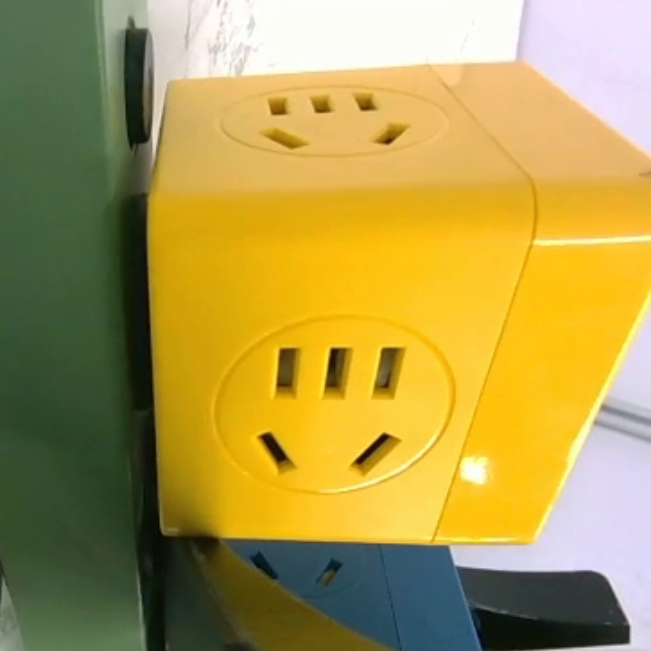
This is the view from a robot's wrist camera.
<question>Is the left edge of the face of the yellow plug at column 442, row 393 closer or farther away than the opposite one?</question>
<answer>closer</answer>
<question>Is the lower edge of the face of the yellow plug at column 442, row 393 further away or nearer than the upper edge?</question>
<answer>further away</answer>
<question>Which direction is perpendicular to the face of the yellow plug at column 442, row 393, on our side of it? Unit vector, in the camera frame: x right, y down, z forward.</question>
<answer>[0.12, 0.51, -0.85]</answer>
